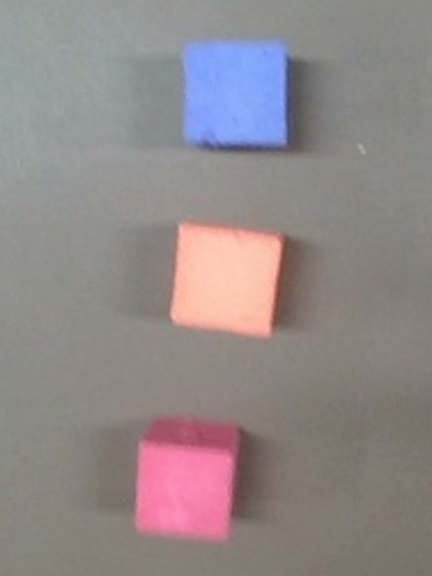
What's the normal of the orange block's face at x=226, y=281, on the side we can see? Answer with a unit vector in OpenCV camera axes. x=-0.12, y=0.12, z=-0.99
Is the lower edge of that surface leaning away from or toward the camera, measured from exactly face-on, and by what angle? 6 deg away
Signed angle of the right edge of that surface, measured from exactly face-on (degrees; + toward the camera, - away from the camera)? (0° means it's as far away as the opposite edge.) 6
